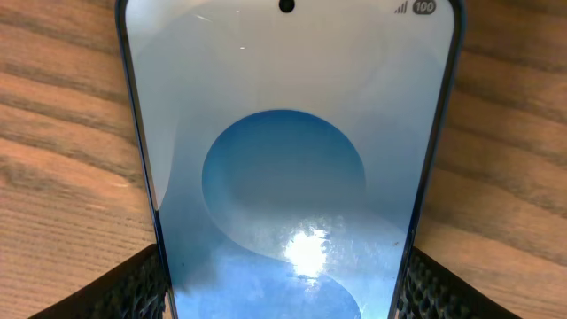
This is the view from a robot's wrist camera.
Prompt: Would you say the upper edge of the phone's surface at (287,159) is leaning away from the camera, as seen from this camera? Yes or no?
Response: No.

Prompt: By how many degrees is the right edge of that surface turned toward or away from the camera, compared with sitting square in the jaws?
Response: 1° toward.

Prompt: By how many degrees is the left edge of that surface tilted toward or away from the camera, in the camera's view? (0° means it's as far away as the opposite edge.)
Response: 1° away.

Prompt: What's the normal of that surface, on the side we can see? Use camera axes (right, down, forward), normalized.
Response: x=-0.03, y=0.35, z=-0.93

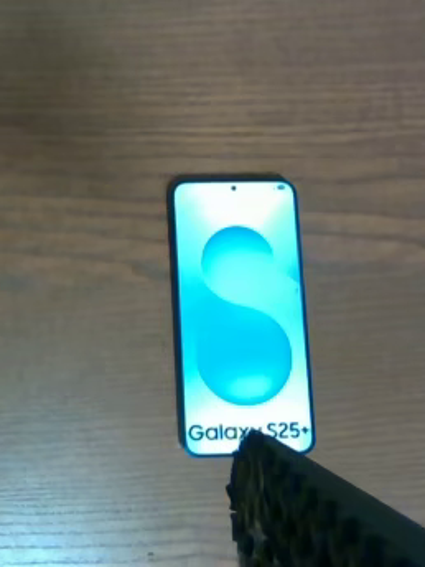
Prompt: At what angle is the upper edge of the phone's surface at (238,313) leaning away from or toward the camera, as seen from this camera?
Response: 2° away.

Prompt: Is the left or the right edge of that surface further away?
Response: Right.

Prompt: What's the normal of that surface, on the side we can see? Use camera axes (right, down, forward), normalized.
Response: x=0.37, y=-0.09, z=-0.92

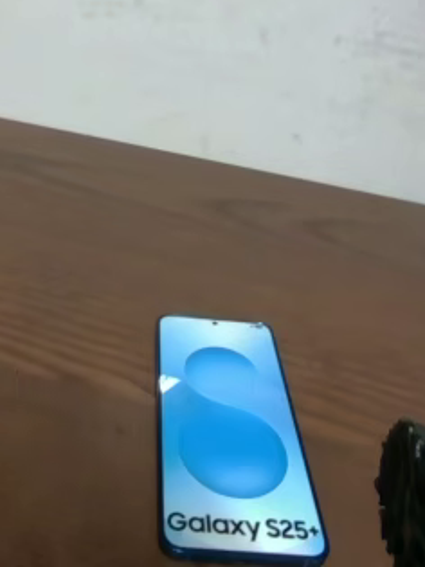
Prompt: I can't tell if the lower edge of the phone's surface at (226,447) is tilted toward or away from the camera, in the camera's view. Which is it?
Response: Toward.

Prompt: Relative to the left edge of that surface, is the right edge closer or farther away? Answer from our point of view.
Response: Farther away.

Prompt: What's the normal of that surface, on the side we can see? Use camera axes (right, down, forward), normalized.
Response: x=0.18, y=-0.80, z=-0.57

